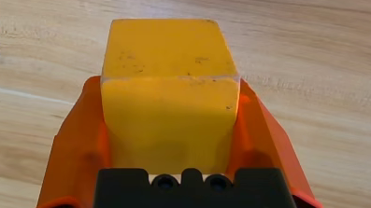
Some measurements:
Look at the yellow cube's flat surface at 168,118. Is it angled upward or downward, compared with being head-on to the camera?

Down.

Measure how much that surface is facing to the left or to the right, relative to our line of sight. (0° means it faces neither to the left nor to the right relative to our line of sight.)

4 deg right.

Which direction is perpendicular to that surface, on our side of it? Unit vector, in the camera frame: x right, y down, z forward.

x=0.10, y=0.57, z=-0.82

